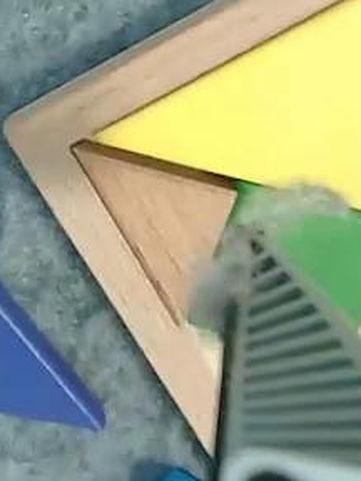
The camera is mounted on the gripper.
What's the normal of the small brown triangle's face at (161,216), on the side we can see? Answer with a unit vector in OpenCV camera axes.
x=0.11, y=0.46, z=-0.88

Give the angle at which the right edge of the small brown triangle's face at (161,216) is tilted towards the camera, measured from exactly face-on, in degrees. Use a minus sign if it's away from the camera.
-6

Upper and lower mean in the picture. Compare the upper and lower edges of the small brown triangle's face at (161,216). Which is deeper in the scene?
The lower edge

